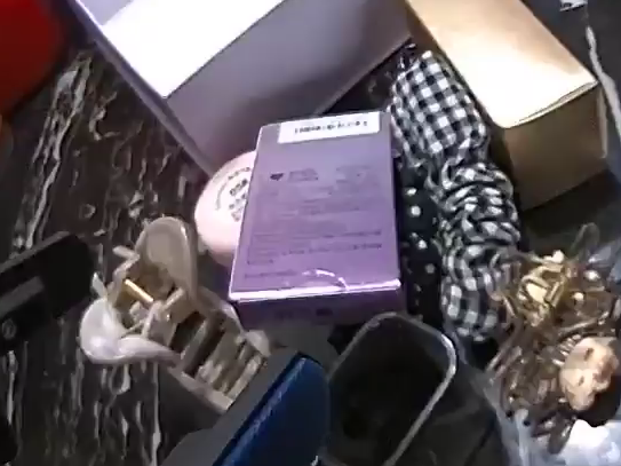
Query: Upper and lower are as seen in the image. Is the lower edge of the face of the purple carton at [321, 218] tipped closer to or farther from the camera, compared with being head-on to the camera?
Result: closer to the camera
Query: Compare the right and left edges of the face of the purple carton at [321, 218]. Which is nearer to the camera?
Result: the right edge
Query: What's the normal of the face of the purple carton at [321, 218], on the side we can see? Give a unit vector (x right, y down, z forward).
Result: x=-0.17, y=-0.74, z=-0.65
